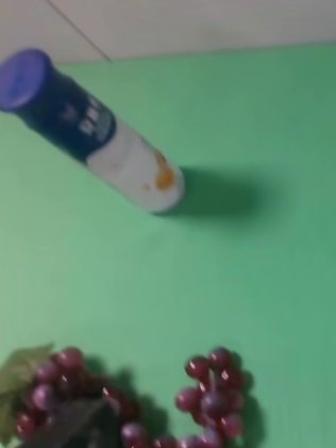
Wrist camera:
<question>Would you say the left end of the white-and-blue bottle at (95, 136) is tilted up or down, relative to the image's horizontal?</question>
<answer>up</answer>
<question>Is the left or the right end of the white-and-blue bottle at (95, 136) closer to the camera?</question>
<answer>left</answer>
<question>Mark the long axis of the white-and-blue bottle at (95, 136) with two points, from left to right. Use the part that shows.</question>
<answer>(0, 66) and (180, 199)</answer>
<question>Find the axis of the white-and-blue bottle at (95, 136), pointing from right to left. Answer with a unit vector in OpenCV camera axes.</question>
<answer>x=-0.60, y=-0.41, z=-0.69</answer>
